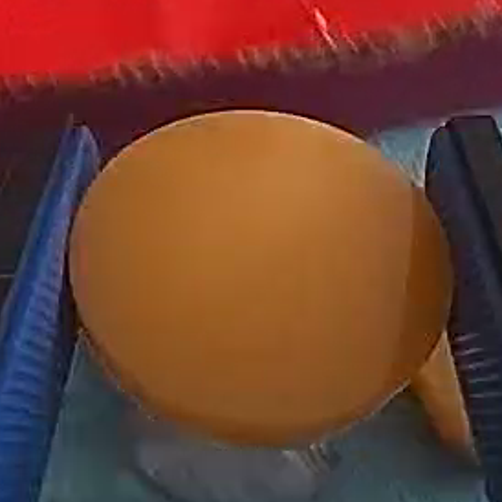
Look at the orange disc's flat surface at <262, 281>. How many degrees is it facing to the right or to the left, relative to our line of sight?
right by 4°
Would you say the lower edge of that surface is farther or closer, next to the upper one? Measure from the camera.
closer
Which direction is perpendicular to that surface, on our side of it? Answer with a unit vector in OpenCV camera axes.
[0.06, -0.40, -0.92]
